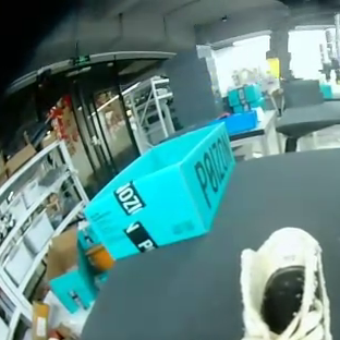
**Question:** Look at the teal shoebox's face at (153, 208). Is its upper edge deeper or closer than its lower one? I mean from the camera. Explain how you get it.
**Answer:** Normal (right, down, forward): [-0.34, 0.36, -0.87]
Result: closer

